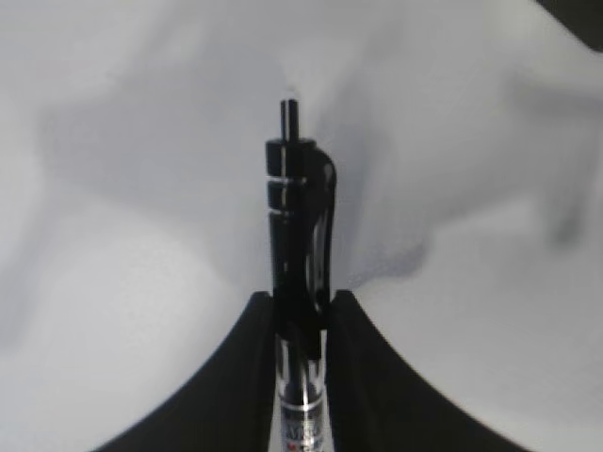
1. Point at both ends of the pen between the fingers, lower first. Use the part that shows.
(300,451) and (300,99)
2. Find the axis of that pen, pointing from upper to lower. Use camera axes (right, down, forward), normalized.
[0.00, 0.96, 0.27]
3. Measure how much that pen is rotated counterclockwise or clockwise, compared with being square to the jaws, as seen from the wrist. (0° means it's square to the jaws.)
0 degrees
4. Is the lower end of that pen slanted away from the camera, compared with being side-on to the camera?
yes
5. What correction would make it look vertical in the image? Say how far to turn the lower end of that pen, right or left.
0 degrees
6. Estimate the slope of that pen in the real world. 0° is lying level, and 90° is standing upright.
0 degrees
